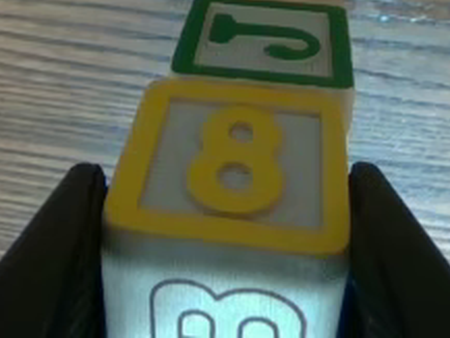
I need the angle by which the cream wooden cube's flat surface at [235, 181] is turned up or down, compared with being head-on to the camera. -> 37° up.
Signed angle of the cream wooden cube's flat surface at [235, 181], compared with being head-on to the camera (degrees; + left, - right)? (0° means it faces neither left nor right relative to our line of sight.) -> -4
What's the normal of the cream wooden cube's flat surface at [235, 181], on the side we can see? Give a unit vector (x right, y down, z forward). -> (0.05, -0.62, -0.79)
